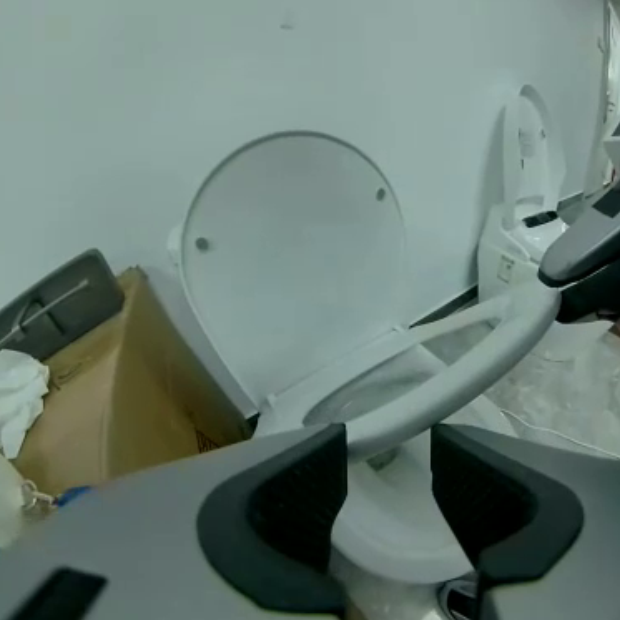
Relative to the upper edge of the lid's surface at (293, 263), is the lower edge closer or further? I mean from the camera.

further

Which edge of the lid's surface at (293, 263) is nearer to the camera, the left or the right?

left

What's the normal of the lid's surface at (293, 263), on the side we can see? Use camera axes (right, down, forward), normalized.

[0.37, 0.39, -0.84]

